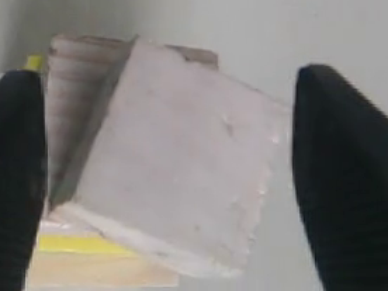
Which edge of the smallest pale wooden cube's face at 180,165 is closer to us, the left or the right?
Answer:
left
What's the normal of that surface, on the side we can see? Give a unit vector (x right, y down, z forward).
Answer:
(0.30, -0.06, -0.95)
